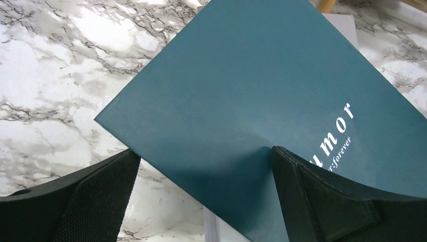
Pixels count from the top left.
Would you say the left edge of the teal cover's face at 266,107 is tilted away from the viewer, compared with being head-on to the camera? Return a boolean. false
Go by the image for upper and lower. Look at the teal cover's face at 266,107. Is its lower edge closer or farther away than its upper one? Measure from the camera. closer
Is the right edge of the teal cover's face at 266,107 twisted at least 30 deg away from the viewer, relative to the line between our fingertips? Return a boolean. false
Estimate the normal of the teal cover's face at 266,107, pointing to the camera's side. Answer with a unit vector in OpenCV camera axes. (0.23, -0.12, -0.97)
